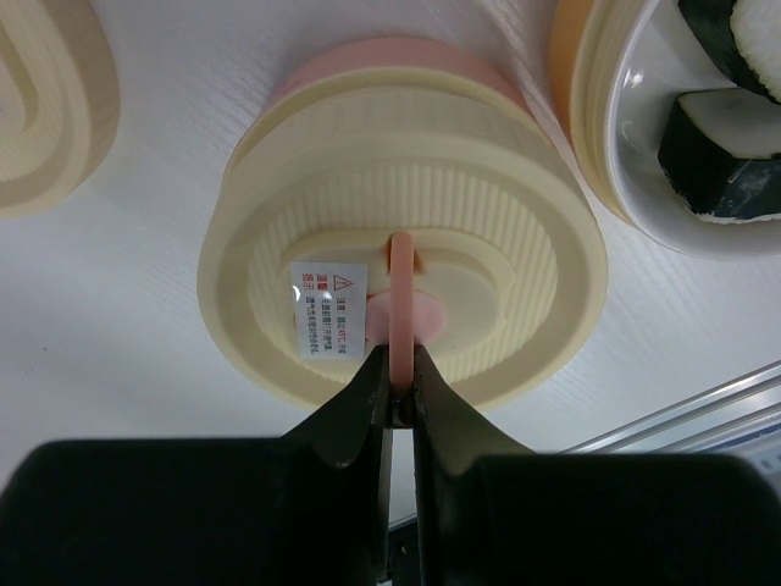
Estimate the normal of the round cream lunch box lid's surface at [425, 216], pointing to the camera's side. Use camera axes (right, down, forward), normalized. [-0.01, 0.70, -0.72]
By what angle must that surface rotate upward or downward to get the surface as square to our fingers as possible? Turn it 6 deg down
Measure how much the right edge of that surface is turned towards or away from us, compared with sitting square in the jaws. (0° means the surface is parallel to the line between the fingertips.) 1 deg away
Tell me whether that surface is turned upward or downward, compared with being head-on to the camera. Down
